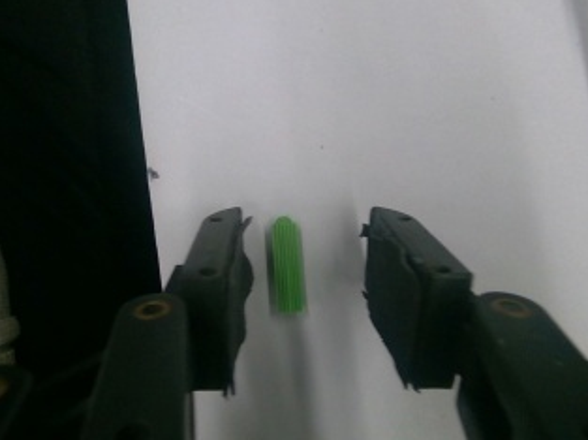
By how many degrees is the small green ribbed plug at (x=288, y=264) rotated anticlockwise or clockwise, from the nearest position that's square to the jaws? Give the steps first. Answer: Ends: upper (x=284, y=217); lower (x=292, y=313)
Axis, lower to upper (right, down, forward): x=-0.09, y=-0.99, z=0.07
Fingers: x=-0.06, y=-0.32, z=0.95
Result: 6 degrees anticlockwise.
